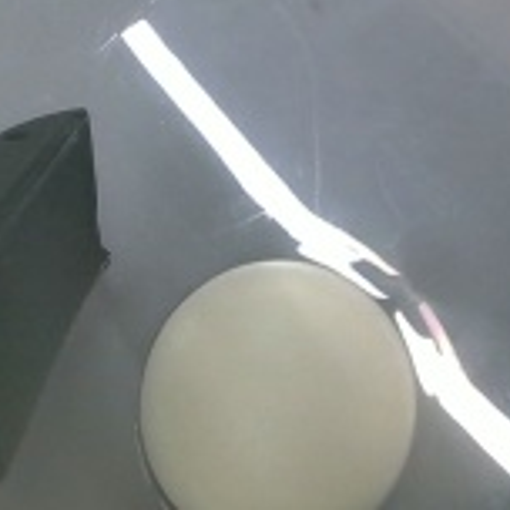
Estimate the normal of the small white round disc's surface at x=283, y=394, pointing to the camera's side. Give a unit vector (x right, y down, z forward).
x=-0.06, y=-0.29, z=-0.96
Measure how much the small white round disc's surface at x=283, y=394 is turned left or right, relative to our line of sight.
1 deg left.
